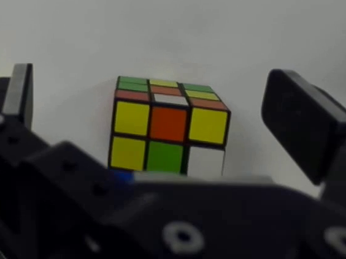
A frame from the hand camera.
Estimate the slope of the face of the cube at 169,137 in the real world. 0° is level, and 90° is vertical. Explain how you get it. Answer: Normal (right, down, forward): x=0.03, y=0.28, z=-0.96
Up: x=0.08, y=0.28, z=-0.96
Result: 3 degrees
